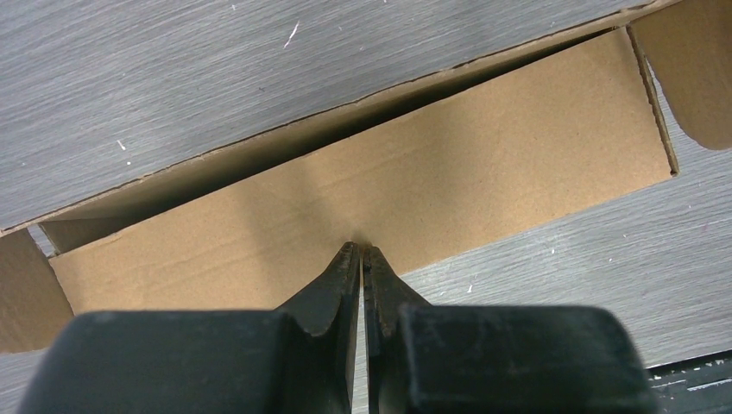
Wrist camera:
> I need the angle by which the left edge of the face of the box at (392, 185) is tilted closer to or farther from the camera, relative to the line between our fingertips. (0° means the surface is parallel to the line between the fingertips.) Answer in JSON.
{"direction": "farther", "degrees": 4}
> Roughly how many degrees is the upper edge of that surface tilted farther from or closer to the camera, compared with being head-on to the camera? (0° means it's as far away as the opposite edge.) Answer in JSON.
{"direction": "closer", "degrees": 4}
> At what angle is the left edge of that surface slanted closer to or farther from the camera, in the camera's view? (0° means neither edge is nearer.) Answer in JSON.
{"direction": "none", "degrees": 0}
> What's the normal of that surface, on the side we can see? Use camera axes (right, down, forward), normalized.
x=-0.06, y=0.13, z=-0.99
